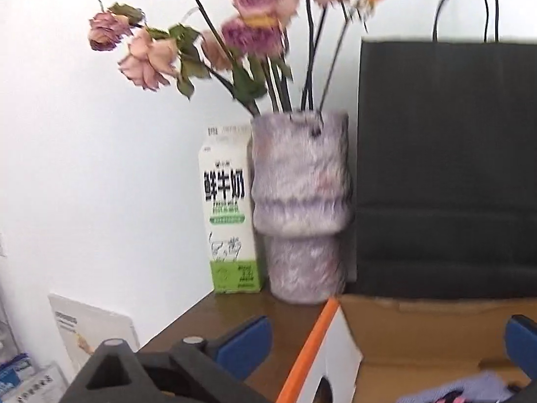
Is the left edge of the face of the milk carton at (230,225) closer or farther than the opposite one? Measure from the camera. farther
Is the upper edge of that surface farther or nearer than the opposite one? nearer
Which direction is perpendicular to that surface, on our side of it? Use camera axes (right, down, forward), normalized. x=-0.19, y=0.16, z=-0.97
